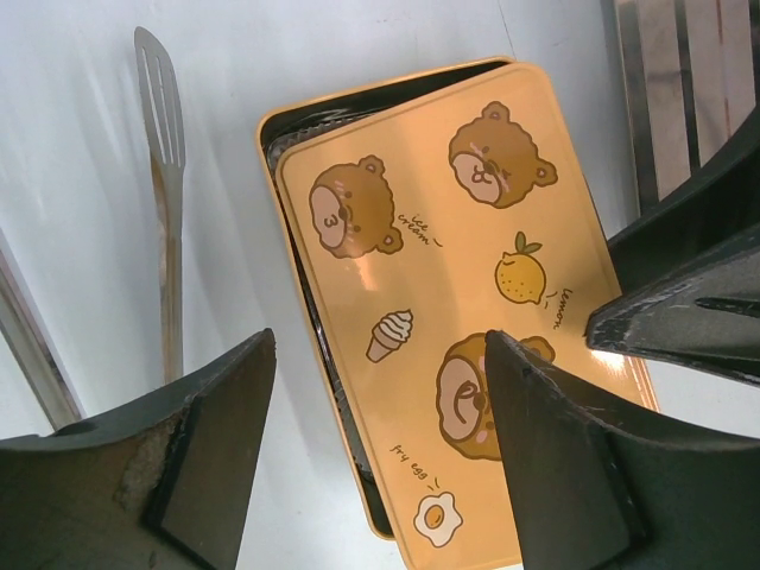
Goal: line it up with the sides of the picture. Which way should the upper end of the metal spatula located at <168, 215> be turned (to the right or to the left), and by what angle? Turn it 3° to the right.
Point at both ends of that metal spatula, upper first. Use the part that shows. <160, 31> and <176, 381>
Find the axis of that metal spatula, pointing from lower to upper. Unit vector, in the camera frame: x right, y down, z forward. x=0.00, y=-0.99, z=-0.10
